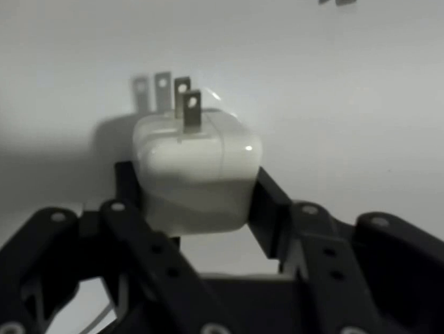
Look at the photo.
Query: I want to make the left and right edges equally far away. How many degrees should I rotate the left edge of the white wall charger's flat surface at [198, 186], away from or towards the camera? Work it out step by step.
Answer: Normal (right, down, forward): x=0.32, y=0.47, z=-0.82
Result: turn it away from the camera by 19 degrees
